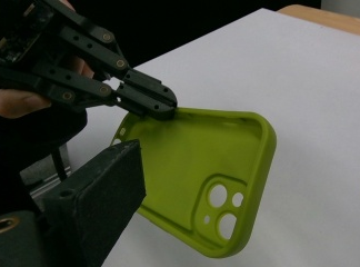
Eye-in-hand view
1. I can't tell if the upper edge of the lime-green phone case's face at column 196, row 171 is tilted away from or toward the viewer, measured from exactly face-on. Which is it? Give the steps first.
Normal (right, down, forward): x=-0.70, y=-0.35, z=-0.62
Result: Away from the viewer.
